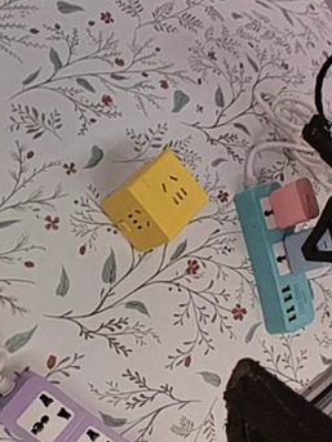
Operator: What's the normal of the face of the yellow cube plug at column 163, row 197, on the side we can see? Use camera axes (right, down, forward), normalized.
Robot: (0.49, -0.23, -0.84)
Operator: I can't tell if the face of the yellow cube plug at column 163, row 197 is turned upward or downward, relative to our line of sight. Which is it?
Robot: up
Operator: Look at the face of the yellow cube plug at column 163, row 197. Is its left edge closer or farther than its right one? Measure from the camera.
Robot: closer
